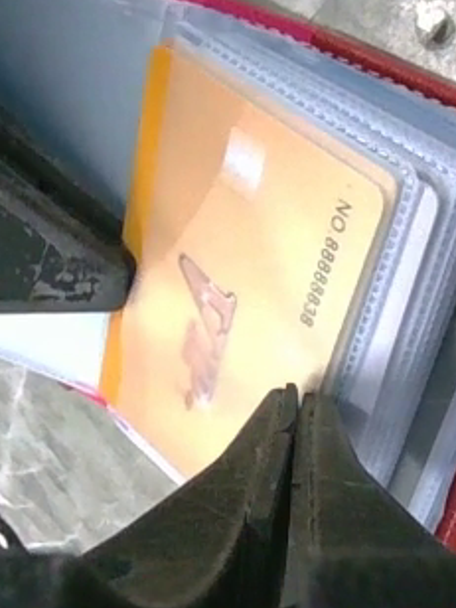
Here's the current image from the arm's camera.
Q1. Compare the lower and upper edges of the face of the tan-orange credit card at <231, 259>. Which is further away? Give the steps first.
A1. Normal (right, down, forward): (-0.71, 0.29, -0.64)
Result: Lower.

